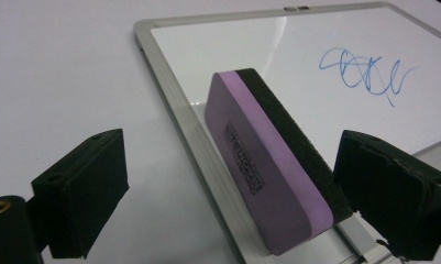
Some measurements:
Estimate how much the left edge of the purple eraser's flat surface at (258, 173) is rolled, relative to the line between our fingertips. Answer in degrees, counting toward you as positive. -62
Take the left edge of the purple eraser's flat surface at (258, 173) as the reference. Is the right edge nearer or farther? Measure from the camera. Nearer.
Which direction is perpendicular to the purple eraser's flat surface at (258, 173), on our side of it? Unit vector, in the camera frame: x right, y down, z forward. [-0.86, 0.16, -0.49]
